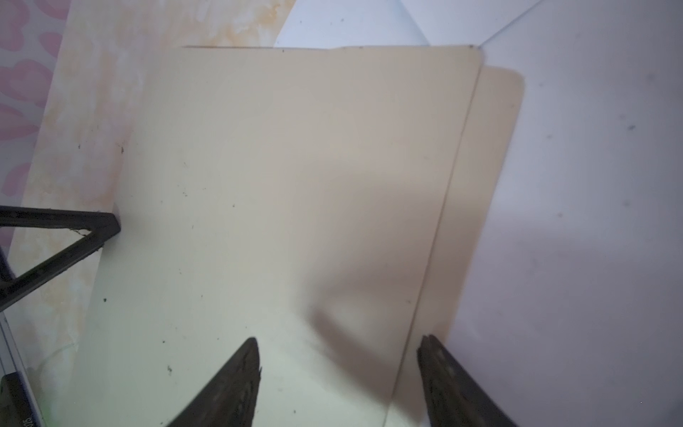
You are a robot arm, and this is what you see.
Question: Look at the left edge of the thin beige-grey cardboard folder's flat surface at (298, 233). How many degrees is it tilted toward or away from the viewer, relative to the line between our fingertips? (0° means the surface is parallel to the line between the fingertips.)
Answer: 25 degrees away from the viewer

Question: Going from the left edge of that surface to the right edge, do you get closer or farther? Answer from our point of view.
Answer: closer

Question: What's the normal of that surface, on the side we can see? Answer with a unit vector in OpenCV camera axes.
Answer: (-0.40, -0.06, -0.91)

